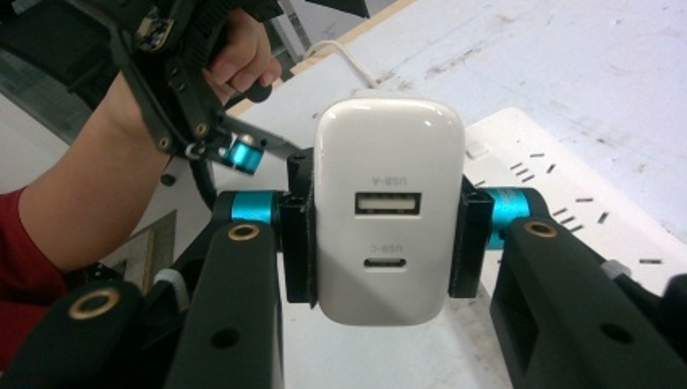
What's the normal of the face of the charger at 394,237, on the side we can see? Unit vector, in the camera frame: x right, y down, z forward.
[-0.02, 0.29, -0.96]
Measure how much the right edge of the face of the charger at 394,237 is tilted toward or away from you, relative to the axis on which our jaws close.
toward by 2°
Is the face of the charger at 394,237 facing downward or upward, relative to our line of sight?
down
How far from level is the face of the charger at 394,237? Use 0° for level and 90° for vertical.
62°
